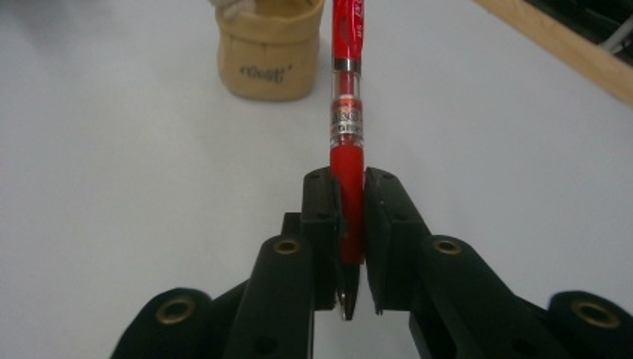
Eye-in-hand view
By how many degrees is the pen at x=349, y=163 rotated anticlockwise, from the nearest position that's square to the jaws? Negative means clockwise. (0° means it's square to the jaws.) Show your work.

Ends: upper x=343, y=0; lower x=354, y=319
Axis, lower to upper (right, down, forward): (-0.01, -0.97, 0.23)
Fingers: (-0.01, -0.31, 0.95)
Result: 1

